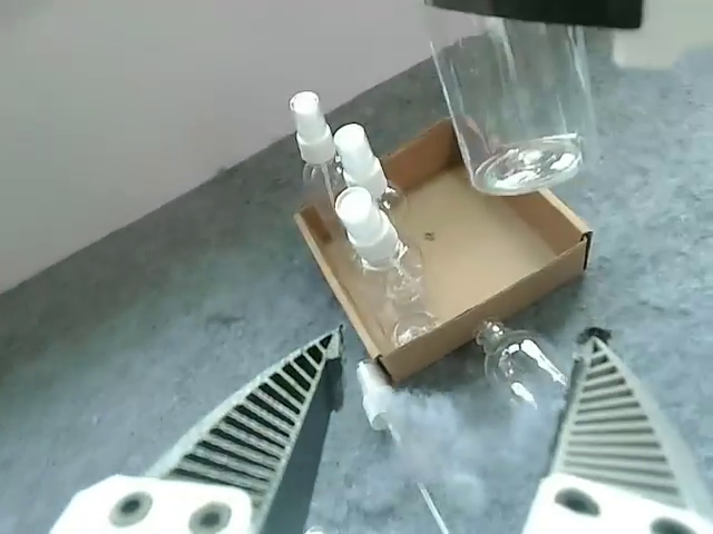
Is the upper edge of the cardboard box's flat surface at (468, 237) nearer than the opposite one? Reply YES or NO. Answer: NO
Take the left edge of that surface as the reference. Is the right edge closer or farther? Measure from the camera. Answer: closer
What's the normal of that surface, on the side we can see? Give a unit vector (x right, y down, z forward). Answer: (-0.30, -0.53, -0.79)
